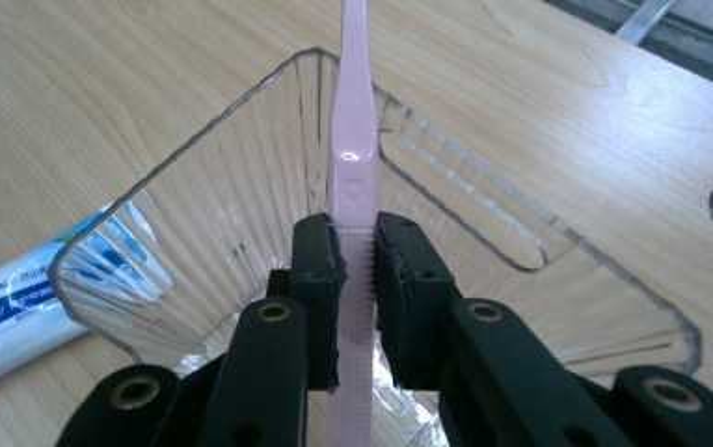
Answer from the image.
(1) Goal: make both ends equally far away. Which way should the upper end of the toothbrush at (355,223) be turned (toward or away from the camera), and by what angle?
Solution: turn it away from the camera by 11 degrees
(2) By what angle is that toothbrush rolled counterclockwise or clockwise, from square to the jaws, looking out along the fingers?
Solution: counterclockwise by 2 degrees
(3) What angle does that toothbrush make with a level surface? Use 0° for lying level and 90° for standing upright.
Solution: 34 degrees
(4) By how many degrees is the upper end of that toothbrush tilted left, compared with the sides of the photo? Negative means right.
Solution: 1
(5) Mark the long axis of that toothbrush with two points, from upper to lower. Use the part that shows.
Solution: (352,0) and (358,445)
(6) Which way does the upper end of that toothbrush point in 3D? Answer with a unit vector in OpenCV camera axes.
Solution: x=-0.01, y=-0.99, z=-0.14
